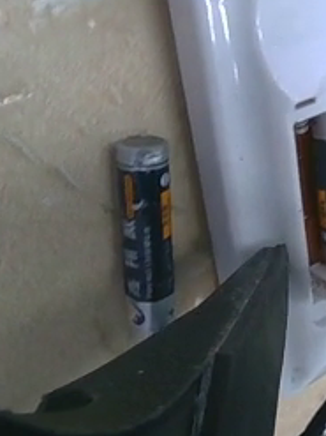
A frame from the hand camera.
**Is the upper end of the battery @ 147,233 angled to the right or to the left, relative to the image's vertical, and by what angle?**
3 degrees left

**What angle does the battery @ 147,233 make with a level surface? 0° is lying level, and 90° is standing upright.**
2 degrees

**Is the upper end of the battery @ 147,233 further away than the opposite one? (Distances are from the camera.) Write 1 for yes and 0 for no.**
0

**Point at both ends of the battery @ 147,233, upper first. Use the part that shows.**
142,134 and 152,334

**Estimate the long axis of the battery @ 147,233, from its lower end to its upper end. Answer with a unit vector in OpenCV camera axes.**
(-0.05, -0.91, -0.41)

